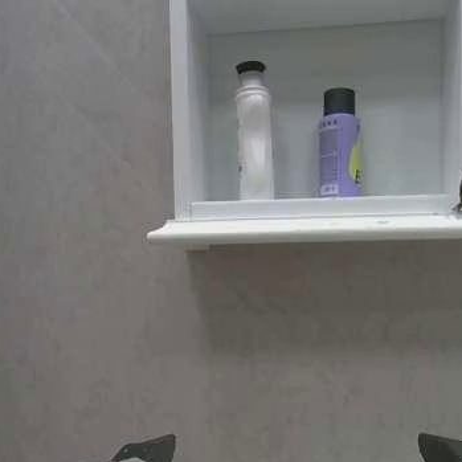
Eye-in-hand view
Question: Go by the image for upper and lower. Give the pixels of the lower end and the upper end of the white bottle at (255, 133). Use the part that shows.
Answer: (260, 199) and (250, 61)

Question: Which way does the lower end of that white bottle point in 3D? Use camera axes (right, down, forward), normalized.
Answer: [0.07, 0.99, -0.10]

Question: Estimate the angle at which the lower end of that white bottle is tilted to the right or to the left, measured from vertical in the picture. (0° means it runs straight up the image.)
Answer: right by 4°

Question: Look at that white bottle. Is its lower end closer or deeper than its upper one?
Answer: closer

